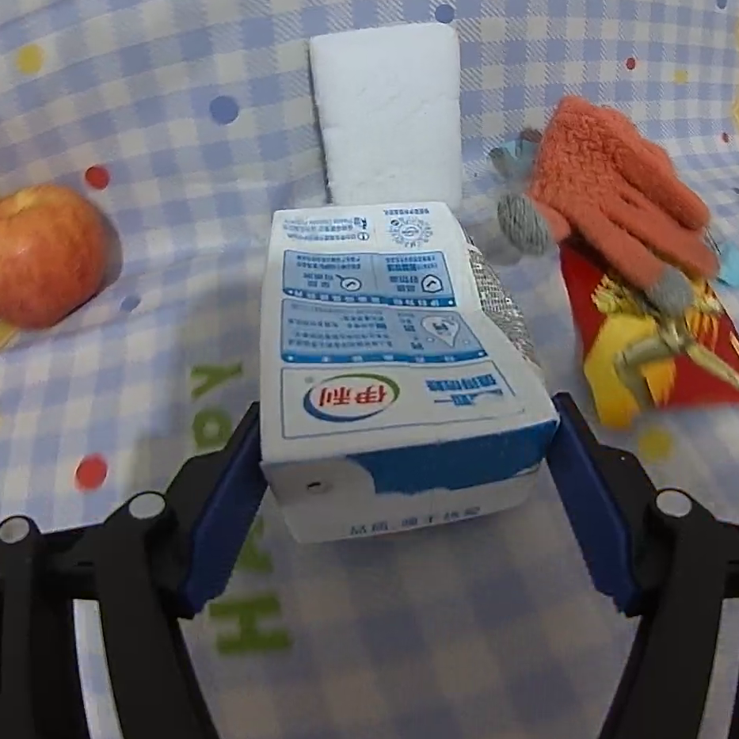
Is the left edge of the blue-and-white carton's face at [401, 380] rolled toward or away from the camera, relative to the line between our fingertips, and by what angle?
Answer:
toward the camera by 4°
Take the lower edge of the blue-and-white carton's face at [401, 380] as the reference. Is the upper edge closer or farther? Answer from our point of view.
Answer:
farther
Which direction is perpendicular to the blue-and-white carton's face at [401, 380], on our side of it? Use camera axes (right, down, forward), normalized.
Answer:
(0.04, -0.75, -0.65)
